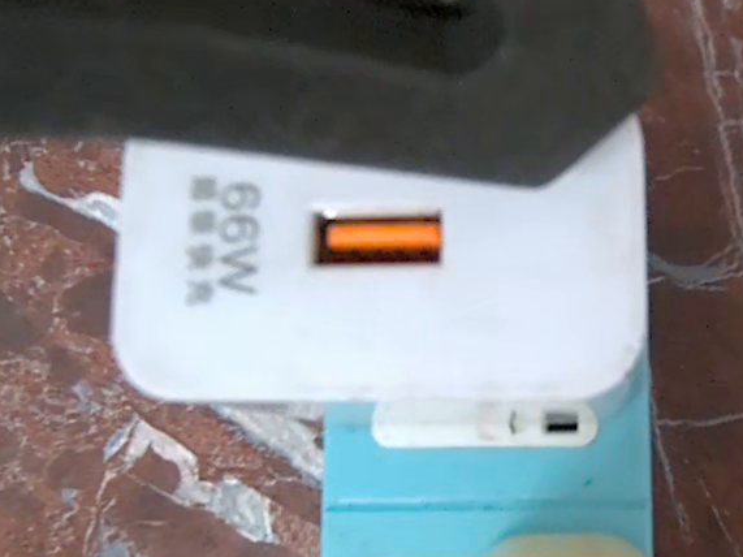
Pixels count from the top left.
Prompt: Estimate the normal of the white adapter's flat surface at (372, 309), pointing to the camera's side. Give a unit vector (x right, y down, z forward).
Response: x=-0.26, y=-0.17, z=-0.95

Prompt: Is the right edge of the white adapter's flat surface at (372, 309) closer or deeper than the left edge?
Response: Closer.

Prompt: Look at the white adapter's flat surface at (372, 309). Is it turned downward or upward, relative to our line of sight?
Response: Up.

